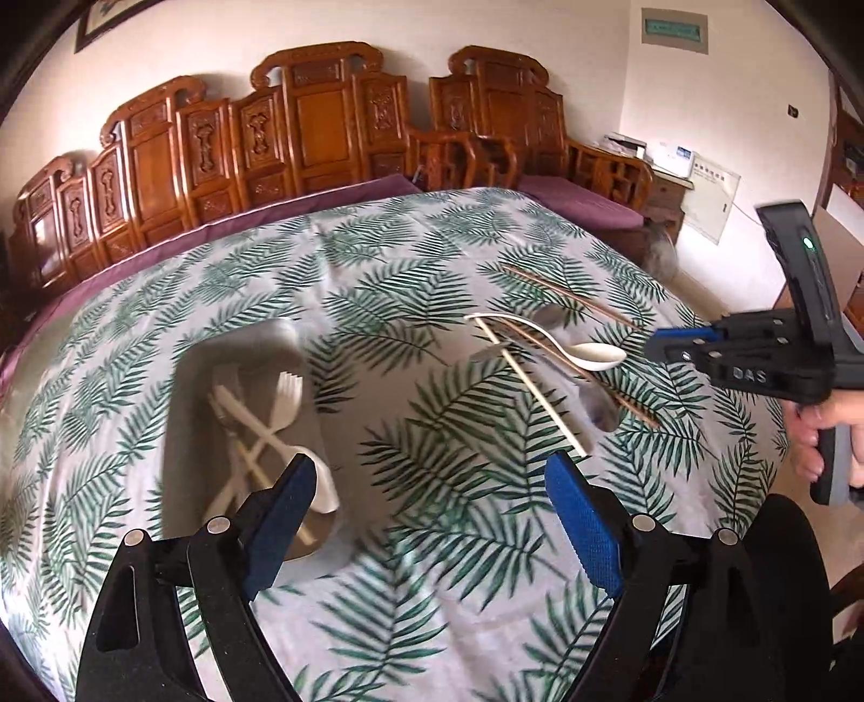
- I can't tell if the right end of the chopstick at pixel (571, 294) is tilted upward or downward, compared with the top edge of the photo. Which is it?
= Down.
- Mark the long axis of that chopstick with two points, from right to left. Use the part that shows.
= (639, 327) and (501, 265)
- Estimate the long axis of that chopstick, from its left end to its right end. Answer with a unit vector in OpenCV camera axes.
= x=0.82, y=0.42, z=-0.39
